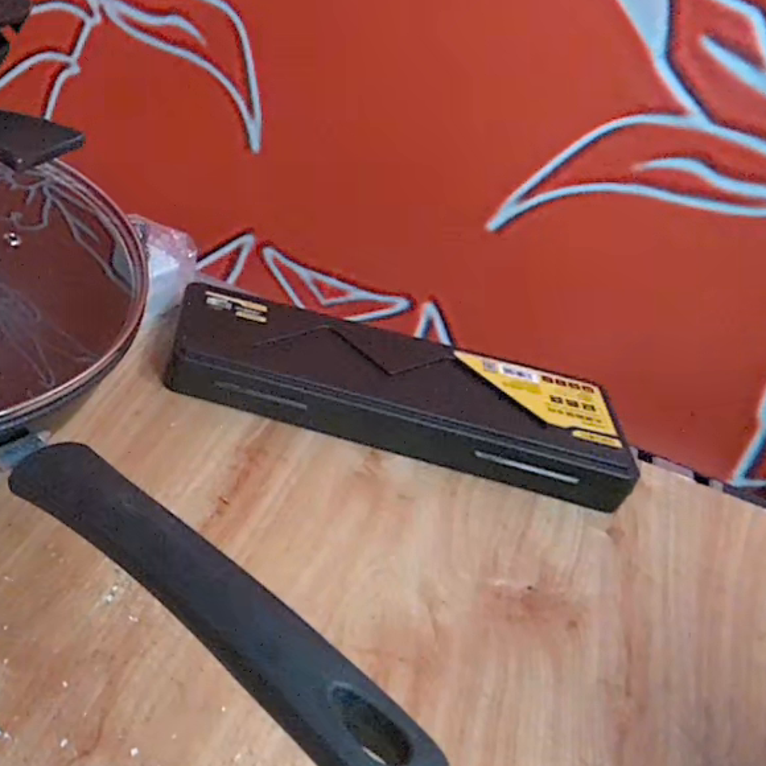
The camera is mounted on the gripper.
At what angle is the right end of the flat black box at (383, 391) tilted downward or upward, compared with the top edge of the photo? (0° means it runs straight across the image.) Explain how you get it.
Ends: right (642, 465); left (172, 330)
Result: 16° down.

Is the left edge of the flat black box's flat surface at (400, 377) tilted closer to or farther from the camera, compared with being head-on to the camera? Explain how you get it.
Normal (right, down, forward): x=0.32, y=-0.79, z=-0.52
Result: Closer.

